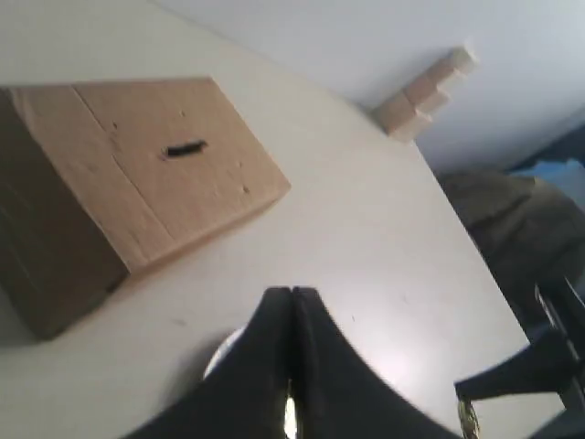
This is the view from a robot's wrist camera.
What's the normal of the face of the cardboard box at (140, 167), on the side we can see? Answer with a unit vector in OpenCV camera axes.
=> (0.65, -0.53, -0.54)
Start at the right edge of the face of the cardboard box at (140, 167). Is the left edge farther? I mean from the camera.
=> No
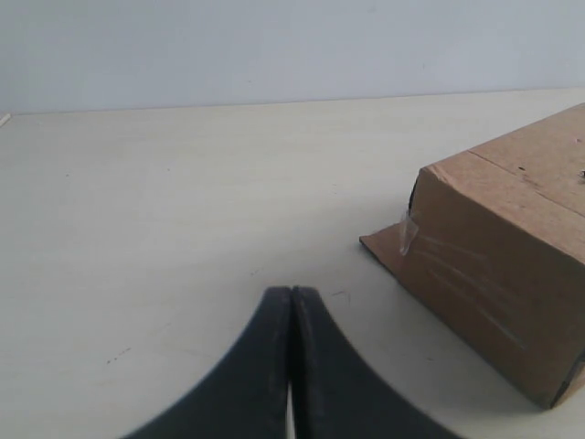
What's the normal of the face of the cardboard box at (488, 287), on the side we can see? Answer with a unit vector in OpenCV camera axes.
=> (-0.84, 0.28, -0.46)
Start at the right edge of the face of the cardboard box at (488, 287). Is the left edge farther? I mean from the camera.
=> Yes
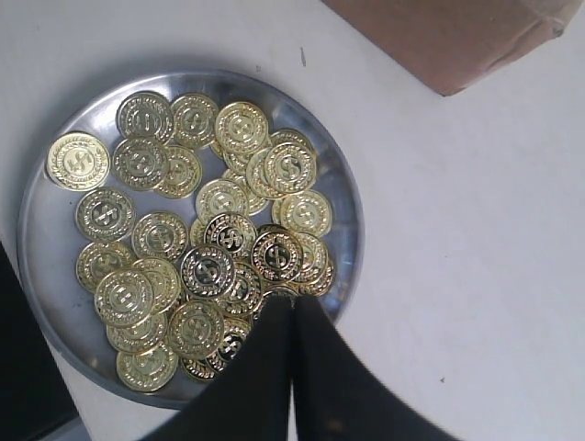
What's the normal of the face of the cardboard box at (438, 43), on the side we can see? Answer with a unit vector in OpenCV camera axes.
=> (-0.58, 0.81, -0.12)
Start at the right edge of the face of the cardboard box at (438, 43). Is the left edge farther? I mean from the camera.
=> Yes
